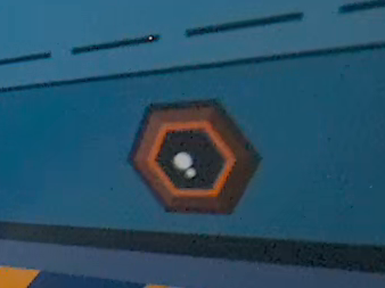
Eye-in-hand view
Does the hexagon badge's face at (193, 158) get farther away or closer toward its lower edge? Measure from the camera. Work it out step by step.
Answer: Normal (right, down, forward): (-0.60, 0.51, -0.62)
Result: farther away
